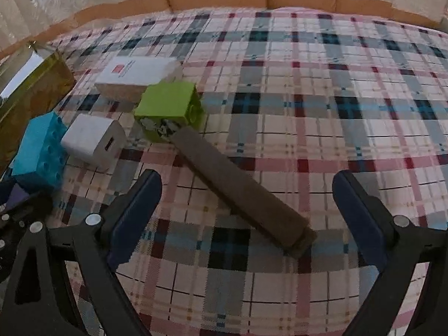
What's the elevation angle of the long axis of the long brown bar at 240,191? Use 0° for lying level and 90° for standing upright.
1 deg
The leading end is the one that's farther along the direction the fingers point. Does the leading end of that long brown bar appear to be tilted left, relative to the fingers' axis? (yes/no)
yes
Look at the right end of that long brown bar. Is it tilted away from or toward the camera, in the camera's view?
toward
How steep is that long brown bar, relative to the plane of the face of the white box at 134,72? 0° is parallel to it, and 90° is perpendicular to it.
1 deg
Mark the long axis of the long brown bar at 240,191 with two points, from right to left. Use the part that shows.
308,247 and 175,130
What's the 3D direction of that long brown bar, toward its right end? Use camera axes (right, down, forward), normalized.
x=0.67, y=0.61, z=-0.41
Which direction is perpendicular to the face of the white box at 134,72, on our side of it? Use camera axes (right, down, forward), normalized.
x=-0.15, y=-0.42, z=-0.90
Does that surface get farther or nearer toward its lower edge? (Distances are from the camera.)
nearer
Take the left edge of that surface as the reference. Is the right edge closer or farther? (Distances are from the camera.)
closer
